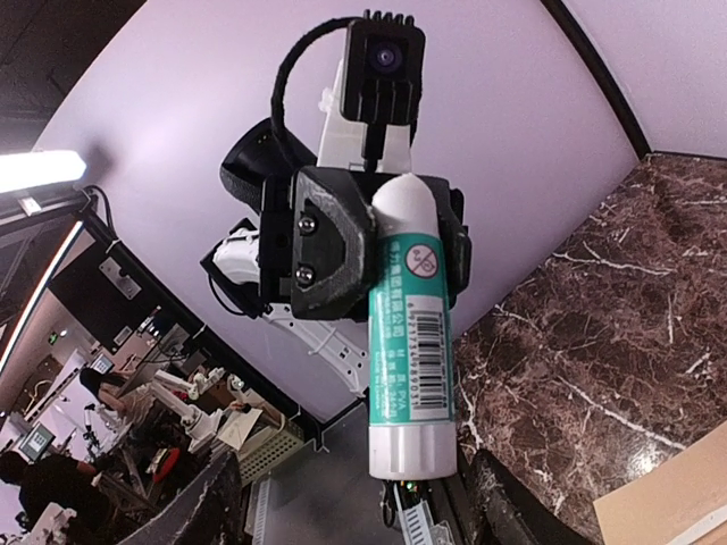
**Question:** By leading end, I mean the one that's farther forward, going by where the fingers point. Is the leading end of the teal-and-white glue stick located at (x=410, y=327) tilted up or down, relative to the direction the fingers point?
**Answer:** up

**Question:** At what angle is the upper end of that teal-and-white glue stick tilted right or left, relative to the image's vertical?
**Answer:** 0°

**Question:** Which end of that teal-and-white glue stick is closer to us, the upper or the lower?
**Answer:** lower

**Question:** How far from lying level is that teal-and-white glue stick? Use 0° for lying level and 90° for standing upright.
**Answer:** 32°

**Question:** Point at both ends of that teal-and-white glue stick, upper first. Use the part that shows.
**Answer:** (x=408, y=174) and (x=407, y=479)

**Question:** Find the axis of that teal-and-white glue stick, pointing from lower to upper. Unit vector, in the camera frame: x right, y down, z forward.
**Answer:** [0.03, -0.94, 0.35]

